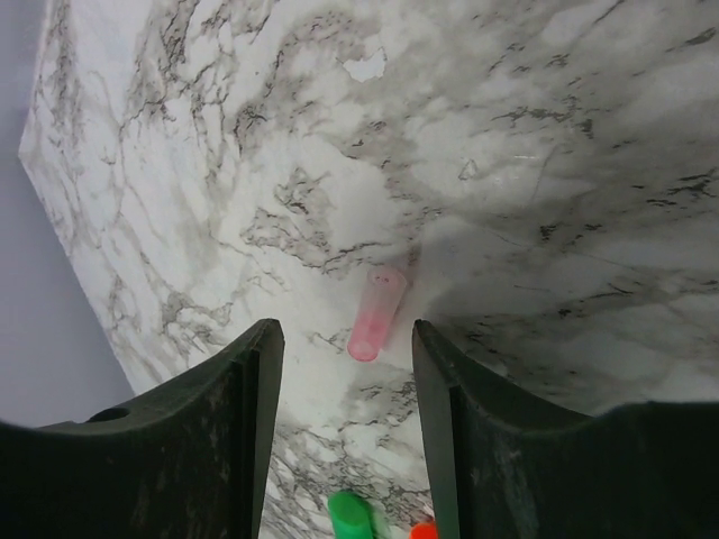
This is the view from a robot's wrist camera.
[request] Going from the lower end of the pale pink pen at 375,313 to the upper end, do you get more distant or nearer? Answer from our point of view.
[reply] nearer
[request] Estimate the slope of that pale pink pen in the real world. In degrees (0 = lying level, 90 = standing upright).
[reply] 8 degrees
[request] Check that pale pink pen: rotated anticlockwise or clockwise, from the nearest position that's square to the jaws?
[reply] clockwise
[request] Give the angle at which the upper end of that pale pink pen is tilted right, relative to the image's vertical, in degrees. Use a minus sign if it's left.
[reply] 18
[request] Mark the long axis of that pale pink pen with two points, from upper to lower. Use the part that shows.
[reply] 391,266 and 360,361
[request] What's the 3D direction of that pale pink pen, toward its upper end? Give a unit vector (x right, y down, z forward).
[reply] [0.23, -0.84, -0.50]
